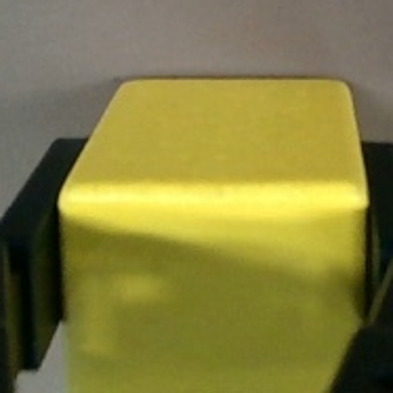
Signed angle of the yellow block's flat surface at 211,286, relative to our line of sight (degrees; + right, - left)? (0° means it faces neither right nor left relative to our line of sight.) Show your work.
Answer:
Normal (right, down, forward): [-0.09, 0.46, -0.88]
Result: -5
